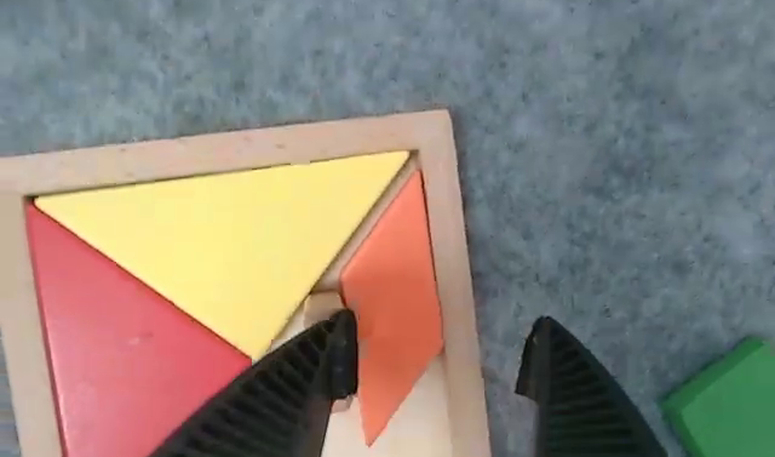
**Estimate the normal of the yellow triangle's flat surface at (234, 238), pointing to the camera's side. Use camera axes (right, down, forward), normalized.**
(0.11, -0.02, -0.99)

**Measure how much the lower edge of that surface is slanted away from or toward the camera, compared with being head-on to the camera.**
0 degrees

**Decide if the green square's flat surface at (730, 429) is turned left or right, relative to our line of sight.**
Right

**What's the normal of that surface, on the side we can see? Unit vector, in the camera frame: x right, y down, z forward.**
(0.07, -0.05, -1.00)

